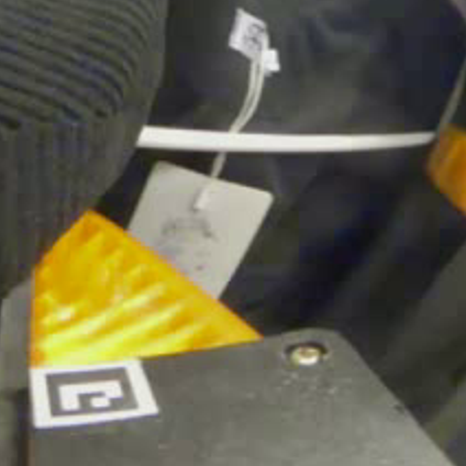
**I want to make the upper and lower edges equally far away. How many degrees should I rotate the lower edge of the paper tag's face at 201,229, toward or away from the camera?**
turn it 29 deg toward the camera

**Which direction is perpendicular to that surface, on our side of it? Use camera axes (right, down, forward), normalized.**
x=0.02, y=0.49, z=-0.87

